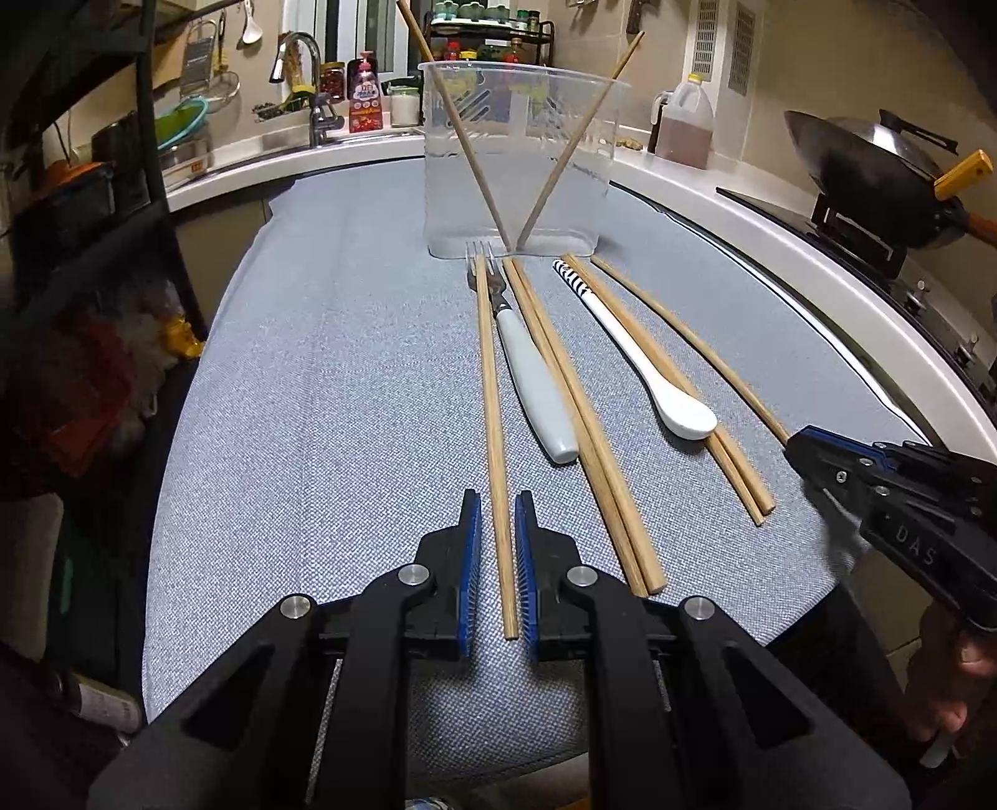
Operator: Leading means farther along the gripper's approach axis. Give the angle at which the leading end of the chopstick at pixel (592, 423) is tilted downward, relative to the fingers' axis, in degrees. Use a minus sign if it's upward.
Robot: -30
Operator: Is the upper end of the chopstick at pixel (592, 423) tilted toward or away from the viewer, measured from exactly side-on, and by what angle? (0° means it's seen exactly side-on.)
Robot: 48° away
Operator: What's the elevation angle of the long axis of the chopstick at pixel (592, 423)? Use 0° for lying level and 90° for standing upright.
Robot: 1°
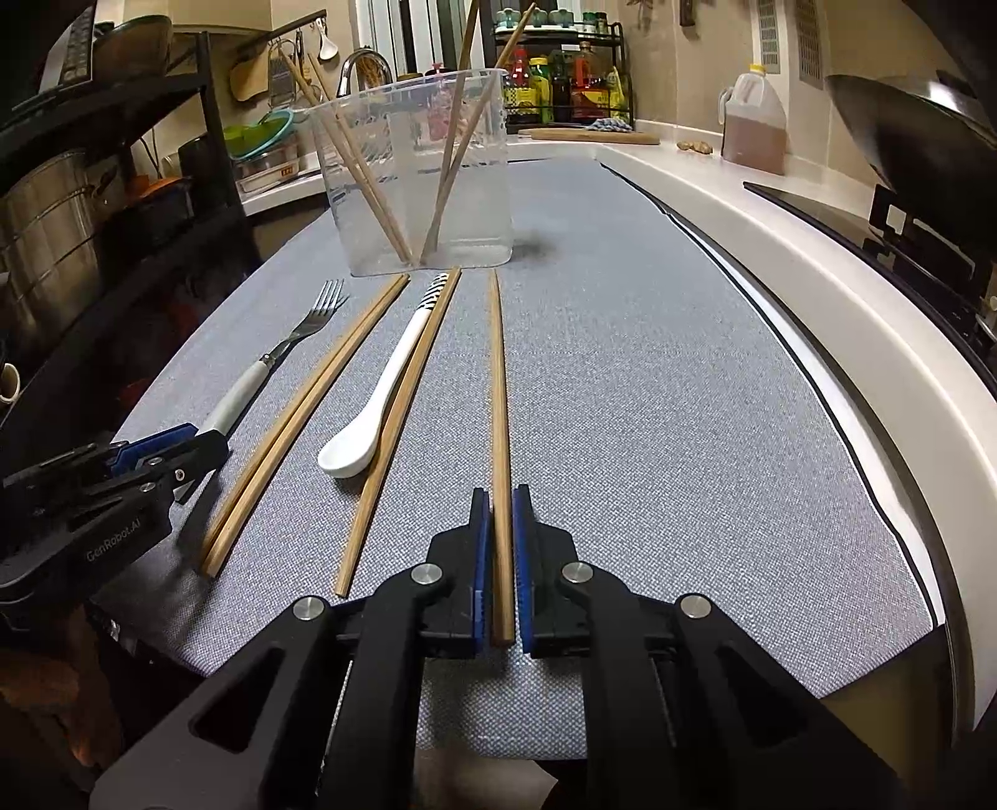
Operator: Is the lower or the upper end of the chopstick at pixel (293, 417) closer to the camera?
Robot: Lower
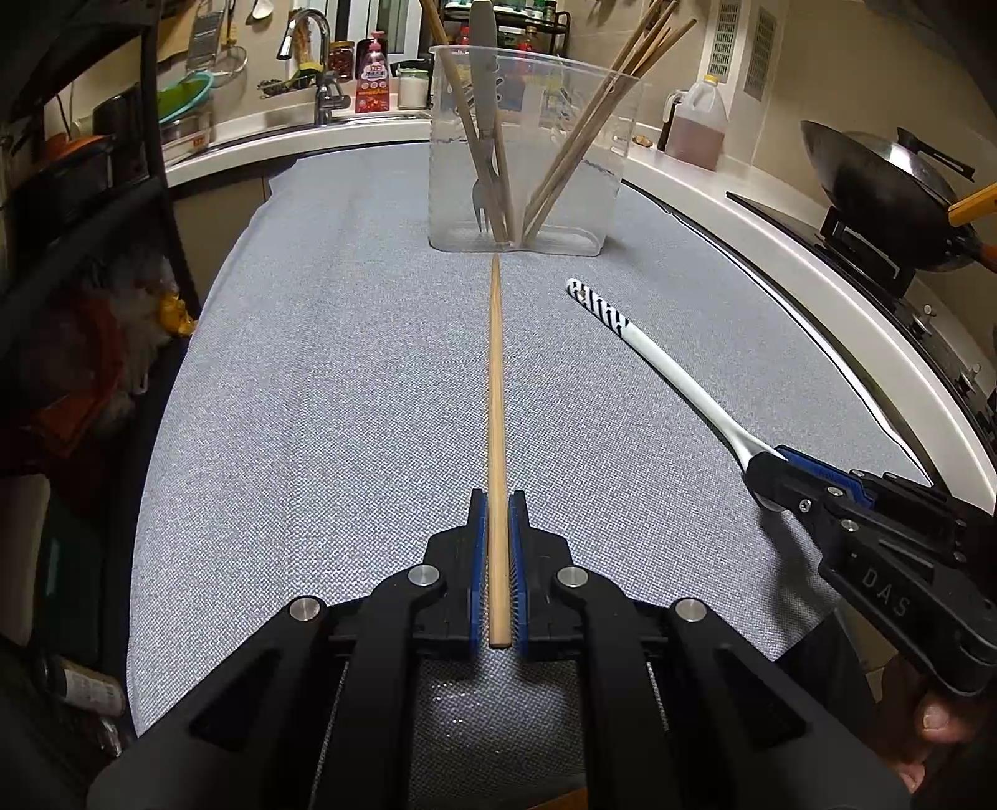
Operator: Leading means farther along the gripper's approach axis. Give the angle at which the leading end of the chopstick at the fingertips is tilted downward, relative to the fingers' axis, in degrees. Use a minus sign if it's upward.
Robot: -29
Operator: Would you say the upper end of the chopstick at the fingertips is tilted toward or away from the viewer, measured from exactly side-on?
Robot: Away
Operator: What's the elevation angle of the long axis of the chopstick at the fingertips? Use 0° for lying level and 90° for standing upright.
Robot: 3°
